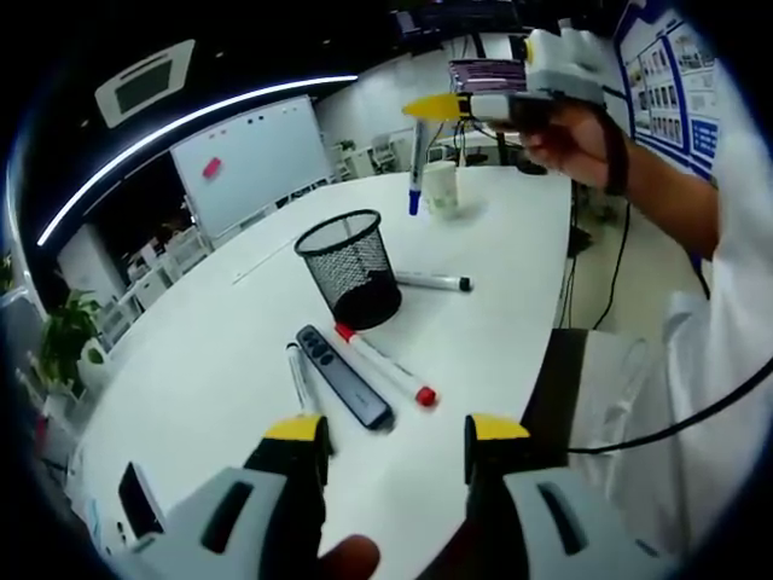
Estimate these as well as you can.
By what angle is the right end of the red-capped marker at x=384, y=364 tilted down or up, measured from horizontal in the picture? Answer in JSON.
{"direction": "down", "degrees": 38}
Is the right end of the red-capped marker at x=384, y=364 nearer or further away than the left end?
Nearer
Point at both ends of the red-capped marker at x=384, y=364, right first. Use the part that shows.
x=435, y=403 and x=335, y=324
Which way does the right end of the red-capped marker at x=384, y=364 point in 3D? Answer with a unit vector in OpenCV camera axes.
x=0.63, y=0.31, z=-0.71
